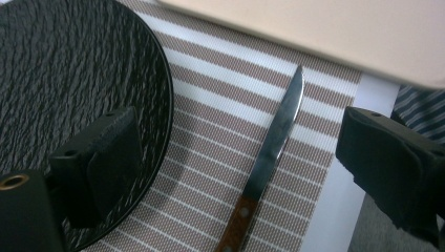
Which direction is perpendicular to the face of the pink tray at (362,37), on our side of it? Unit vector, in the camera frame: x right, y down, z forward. [-0.10, -0.16, -0.98]
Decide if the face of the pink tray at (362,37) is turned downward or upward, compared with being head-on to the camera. up
